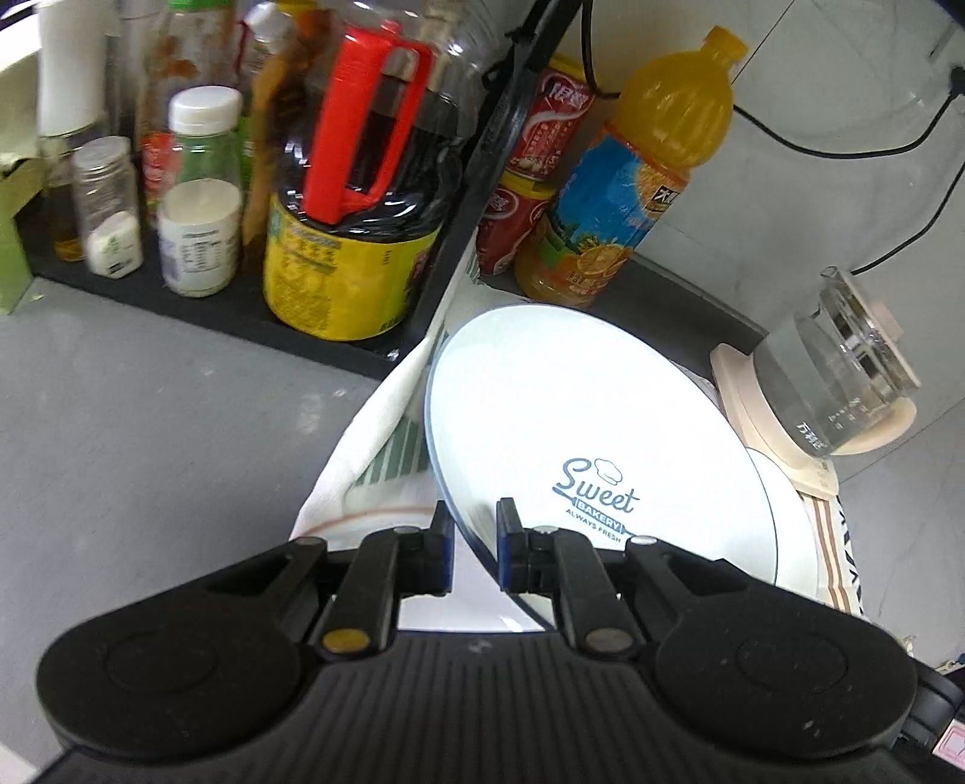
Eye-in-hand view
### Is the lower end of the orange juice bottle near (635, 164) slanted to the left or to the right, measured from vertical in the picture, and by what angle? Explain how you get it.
Ends: lower (539, 303); upper (727, 31)
Result: 35 degrees to the left

